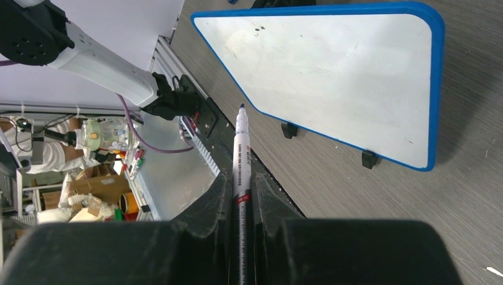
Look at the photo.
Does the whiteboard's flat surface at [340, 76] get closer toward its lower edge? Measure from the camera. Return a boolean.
False
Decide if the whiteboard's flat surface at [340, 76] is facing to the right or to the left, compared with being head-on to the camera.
Left
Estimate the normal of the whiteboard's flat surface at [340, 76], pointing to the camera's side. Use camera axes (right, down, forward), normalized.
[-0.57, 0.79, -0.22]
